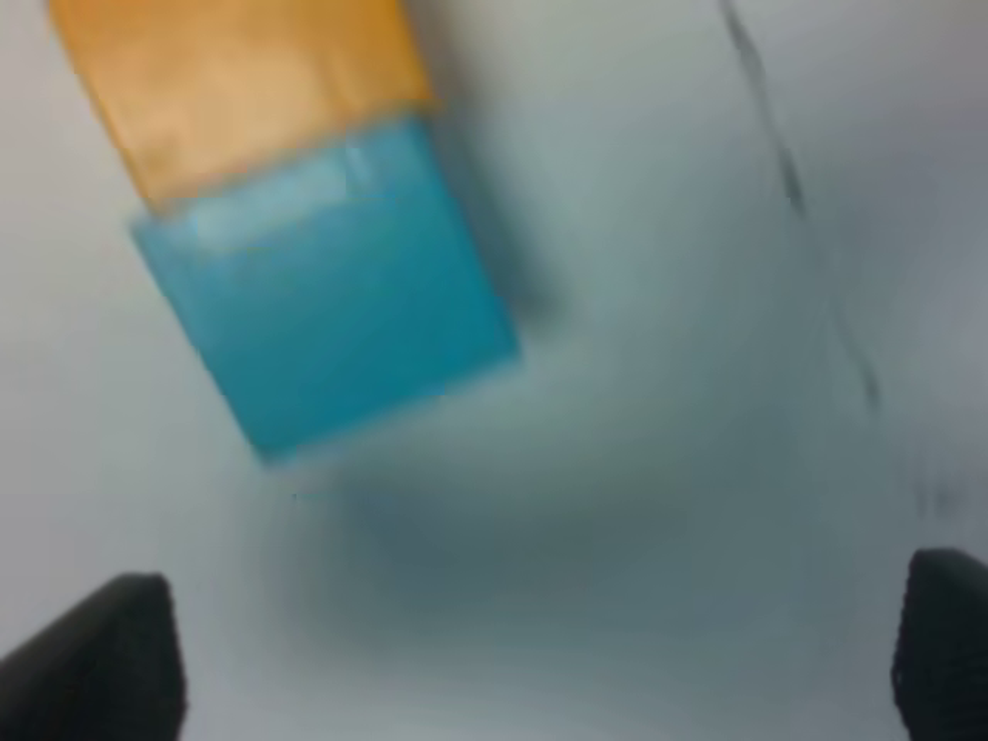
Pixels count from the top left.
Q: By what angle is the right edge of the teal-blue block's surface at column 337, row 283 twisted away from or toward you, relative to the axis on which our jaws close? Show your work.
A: Normal (right, down, forward): (0.07, 0.24, -0.97)
Line between the fingertips: (1.00, -0.01, 0.00)
Result: Away by 4°
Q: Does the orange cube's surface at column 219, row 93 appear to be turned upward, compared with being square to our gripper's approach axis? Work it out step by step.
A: Normal (right, down, forward): (0.06, 0.24, -0.97)
Fingers: (-0.01, -0.38, 0.93)
Result: Yes
